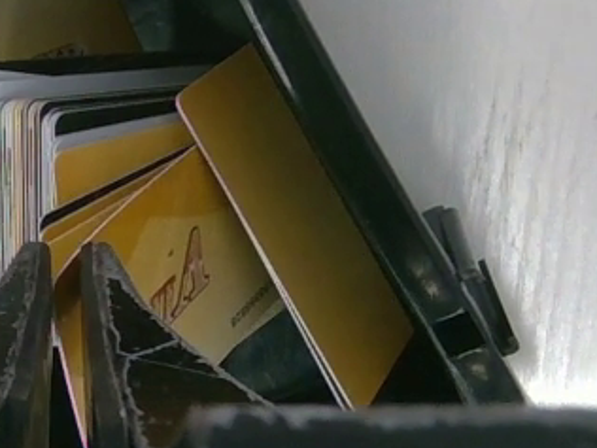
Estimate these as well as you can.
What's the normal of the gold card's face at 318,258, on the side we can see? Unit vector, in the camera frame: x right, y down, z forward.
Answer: [0.75, -0.20, -0.63]
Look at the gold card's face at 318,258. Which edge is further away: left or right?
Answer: right
